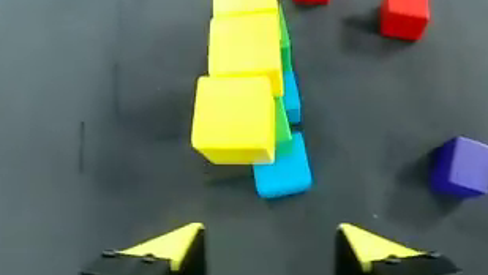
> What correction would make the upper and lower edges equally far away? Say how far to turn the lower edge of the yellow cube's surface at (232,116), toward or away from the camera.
turn it away from the camera by 18°
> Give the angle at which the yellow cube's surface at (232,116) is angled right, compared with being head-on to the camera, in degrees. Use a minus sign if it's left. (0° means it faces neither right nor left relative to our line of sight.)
-10
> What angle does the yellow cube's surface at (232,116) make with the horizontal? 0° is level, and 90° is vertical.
2°
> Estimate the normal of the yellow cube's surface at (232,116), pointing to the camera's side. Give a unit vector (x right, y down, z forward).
[-0.13, -0.25, -0.96]
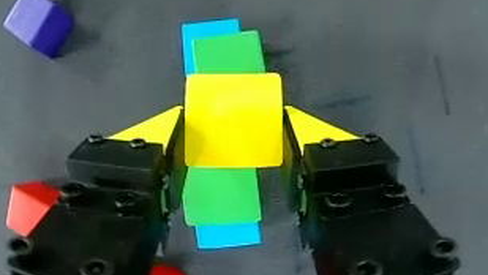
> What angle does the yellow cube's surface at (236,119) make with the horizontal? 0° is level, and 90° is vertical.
8°
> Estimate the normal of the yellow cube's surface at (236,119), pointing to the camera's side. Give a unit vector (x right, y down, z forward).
[0.05, -0.14, -0.99]
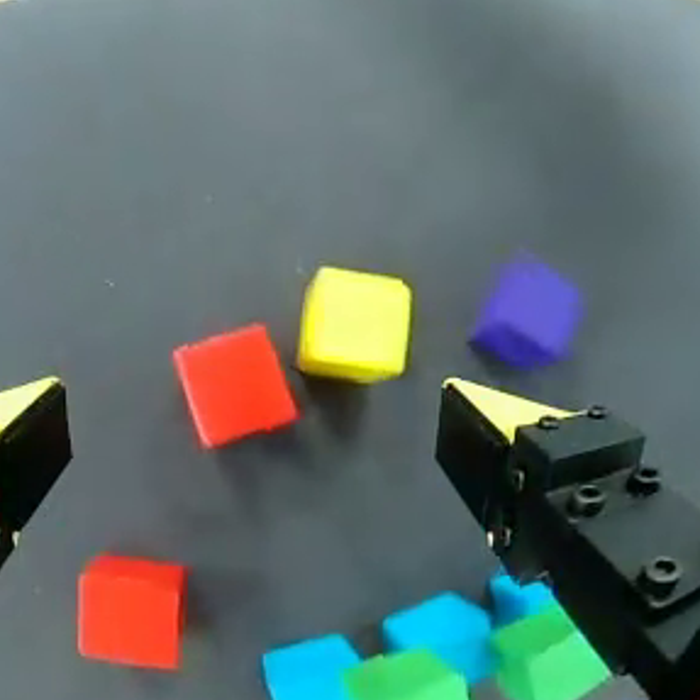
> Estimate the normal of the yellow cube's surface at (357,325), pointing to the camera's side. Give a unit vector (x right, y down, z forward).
[0.24, -0.17, -0.96]
